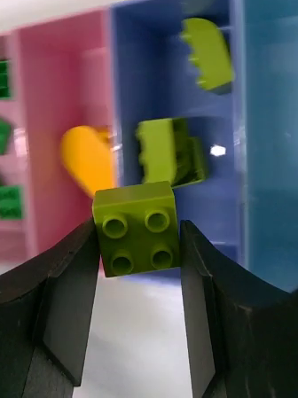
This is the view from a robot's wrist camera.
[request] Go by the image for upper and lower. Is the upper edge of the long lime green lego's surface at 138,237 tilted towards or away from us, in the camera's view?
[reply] towards us
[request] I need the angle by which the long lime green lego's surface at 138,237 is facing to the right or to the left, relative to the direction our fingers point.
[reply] 3° to the right
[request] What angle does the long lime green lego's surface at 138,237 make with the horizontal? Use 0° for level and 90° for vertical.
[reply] 25°
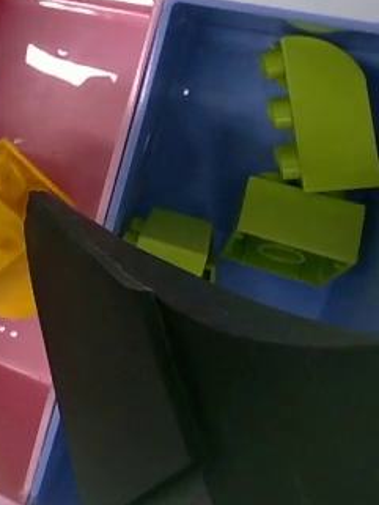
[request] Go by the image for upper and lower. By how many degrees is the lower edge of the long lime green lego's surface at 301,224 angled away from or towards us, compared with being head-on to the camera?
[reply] 20° towards us
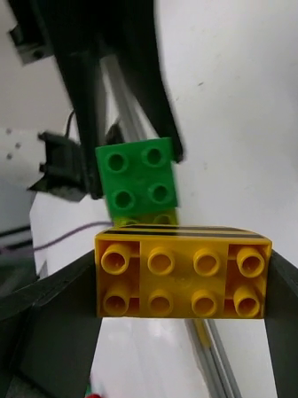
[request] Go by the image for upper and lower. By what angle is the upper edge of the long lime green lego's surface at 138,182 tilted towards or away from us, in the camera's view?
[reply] 2° towards us
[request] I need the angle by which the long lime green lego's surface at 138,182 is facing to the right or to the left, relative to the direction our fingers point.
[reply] 12° to the right
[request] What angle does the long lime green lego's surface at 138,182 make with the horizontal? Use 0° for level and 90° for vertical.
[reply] 60°
